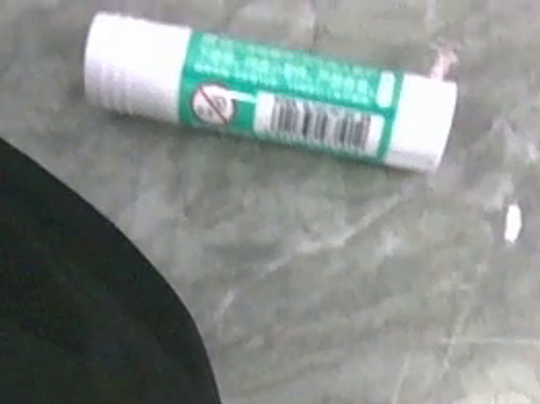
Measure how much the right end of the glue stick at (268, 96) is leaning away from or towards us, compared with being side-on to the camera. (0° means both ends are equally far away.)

Towards by 5 degrees.

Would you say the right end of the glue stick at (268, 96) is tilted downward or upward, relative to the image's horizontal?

Down.

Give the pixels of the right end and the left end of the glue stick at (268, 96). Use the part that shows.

(448, 135) and (84, 56)

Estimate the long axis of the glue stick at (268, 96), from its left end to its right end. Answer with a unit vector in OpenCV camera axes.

(0.98, 0.21, -0.07)

